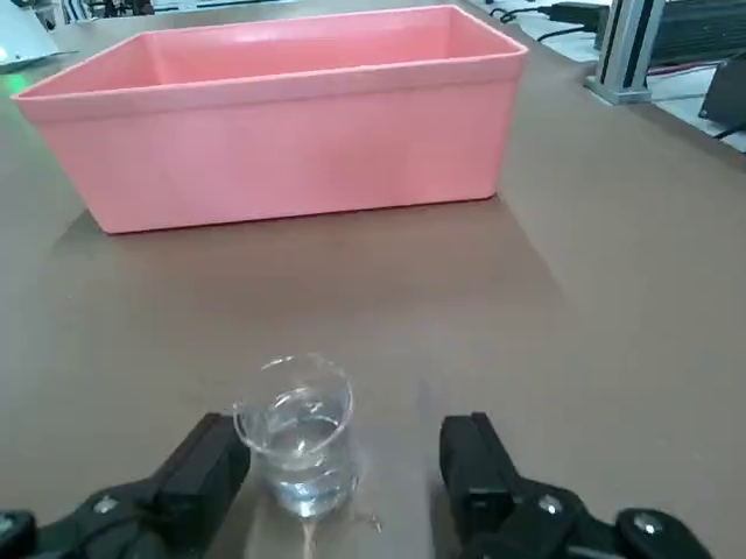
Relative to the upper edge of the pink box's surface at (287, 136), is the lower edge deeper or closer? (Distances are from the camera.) deeper
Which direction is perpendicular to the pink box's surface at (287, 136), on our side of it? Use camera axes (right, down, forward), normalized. x=0.08, y=0.68, z=-0.73
